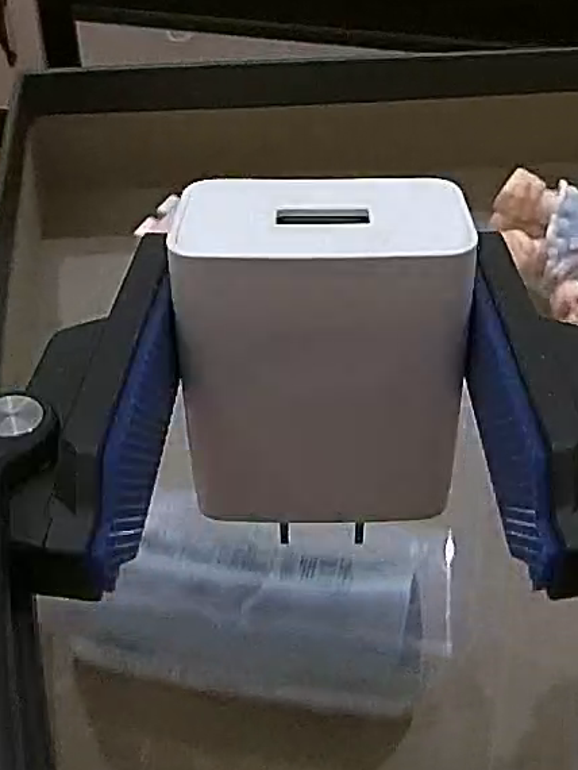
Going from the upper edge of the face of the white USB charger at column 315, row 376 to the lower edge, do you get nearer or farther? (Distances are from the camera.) farther
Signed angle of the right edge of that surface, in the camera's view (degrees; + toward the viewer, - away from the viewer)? 0
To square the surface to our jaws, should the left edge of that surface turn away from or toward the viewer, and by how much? turn it toward the viewer by 1°
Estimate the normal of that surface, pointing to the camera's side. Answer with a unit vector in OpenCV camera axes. (-0.03, 0.63, -0.78)
